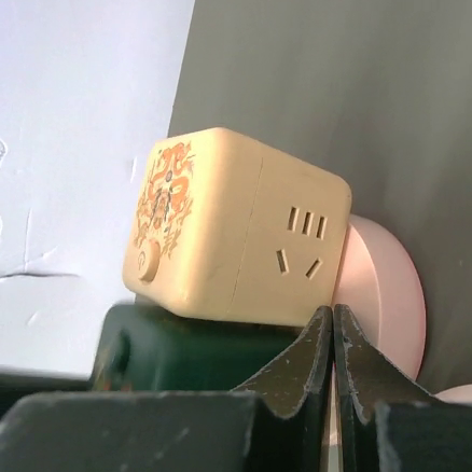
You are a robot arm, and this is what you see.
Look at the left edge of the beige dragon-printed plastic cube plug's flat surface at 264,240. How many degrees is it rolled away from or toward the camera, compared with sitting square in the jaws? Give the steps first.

Normal (right, down, forward): x=0.42, y=0.10, z=-0.90
Line between the fingertips: x=0.97, y=0.00, z=-0.24
Result: 38° toward.

